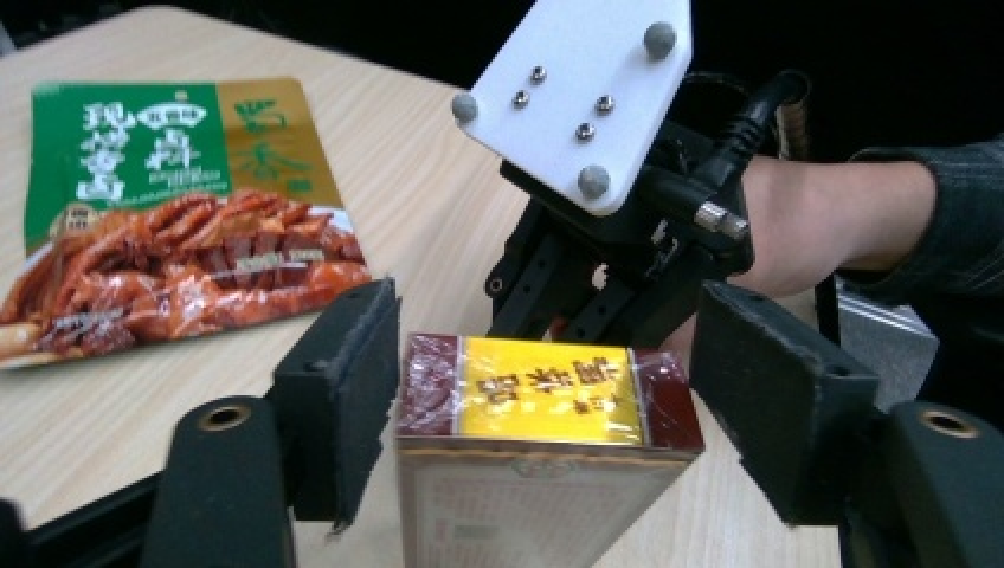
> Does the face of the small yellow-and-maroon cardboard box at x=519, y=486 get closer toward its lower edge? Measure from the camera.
no
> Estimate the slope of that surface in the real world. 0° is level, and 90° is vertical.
81°
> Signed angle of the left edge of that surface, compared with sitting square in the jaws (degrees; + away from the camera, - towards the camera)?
-2
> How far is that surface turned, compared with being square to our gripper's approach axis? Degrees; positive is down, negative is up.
19
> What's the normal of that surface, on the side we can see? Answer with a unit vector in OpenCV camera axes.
x=0.03, y=0.59, z=-0.80
